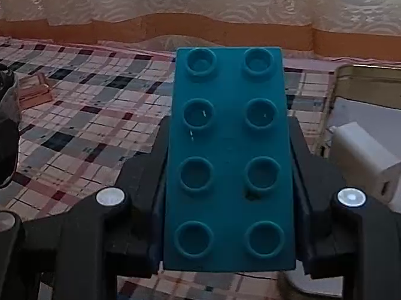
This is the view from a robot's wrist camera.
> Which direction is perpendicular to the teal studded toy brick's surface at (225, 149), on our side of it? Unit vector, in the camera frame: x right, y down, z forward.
(-0.08, -0.30, -0.95)
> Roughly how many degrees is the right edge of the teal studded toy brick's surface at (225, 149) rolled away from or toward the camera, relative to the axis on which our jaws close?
1 degree toward the camera.
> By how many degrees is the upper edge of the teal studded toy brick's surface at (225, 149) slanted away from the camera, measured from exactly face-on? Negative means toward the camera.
18
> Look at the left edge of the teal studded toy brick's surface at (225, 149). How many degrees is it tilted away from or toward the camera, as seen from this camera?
1 degree away from the camera.
